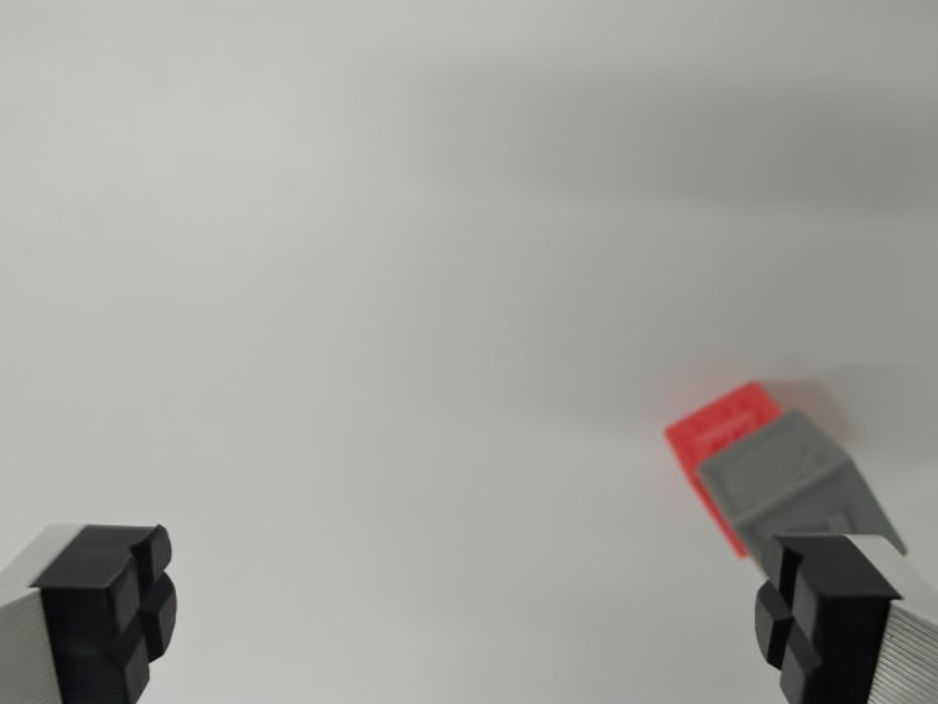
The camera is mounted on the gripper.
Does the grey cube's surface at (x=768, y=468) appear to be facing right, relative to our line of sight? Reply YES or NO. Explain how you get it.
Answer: Normal (right, down, forward): [-0.59, -0.77, -0.23]
Result: NO
